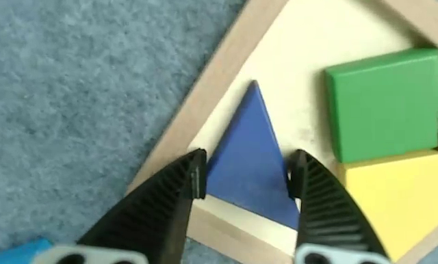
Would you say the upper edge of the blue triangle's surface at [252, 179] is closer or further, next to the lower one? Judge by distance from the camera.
closer
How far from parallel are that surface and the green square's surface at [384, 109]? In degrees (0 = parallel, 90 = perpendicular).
9°
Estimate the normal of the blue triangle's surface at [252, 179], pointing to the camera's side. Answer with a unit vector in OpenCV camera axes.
(-0.06, 0.34, -0.94)
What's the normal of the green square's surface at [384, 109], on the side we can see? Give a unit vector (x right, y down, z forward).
(-0.03, 0.48, -0.88)
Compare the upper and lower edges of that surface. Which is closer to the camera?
upper
